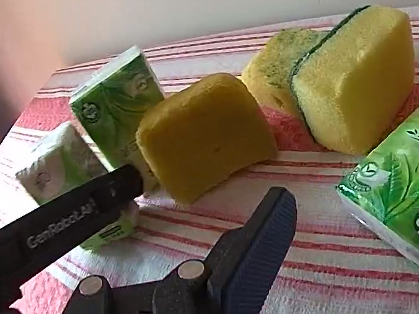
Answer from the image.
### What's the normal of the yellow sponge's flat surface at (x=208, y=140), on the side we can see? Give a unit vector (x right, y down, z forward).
x=0.04, y=0.42, z=-0.91

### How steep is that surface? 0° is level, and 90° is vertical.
75°

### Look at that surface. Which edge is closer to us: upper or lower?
upper

